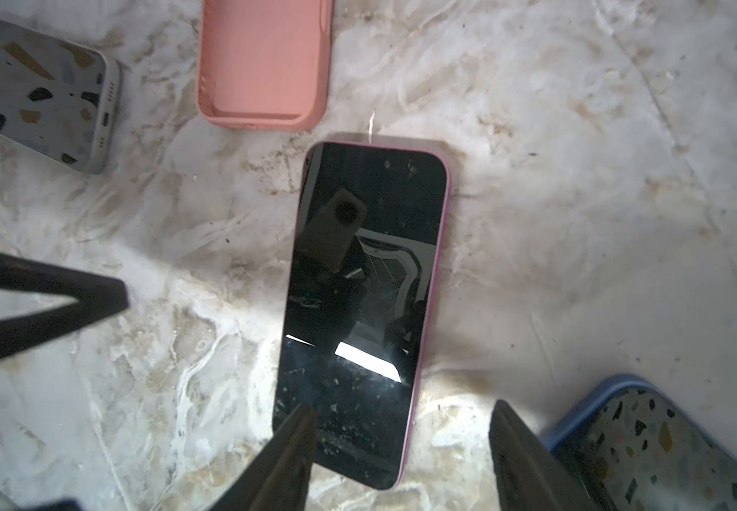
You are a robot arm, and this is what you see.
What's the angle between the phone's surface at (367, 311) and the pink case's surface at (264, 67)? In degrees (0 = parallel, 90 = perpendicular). 3°
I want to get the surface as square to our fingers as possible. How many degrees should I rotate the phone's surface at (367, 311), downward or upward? turn it down by 23°
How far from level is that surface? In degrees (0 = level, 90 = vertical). 2°
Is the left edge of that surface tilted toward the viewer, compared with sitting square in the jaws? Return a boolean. false
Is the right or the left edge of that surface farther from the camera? left
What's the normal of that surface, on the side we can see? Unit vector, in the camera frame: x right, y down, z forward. x=-0.38, y=0.07, z=-0.92
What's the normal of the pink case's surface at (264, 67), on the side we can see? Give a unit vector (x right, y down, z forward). x=-0.37, y=0.02, z=-0.93
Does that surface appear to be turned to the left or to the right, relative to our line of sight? left
